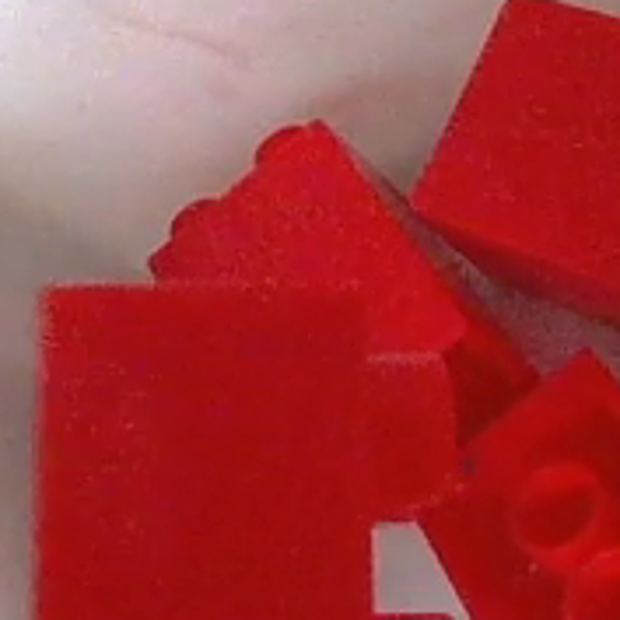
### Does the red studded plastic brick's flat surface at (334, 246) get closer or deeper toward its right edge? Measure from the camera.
closer

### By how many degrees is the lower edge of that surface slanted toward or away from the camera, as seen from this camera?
21 deg toward

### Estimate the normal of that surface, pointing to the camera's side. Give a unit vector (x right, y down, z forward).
[-0.33, -0.30, -0.89]

